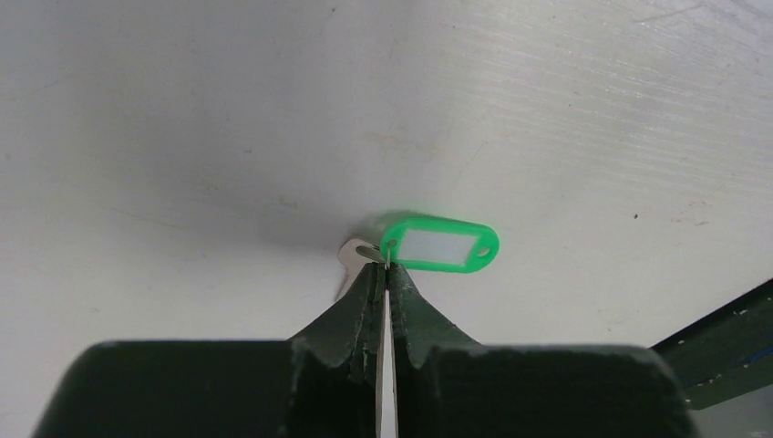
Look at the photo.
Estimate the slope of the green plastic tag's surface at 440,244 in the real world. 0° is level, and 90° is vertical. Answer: 1°
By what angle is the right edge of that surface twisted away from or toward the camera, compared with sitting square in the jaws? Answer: away by 3°
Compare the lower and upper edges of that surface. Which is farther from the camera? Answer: lower
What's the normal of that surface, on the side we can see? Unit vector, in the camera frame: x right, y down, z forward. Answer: [0.04, 0.73, -0.68]
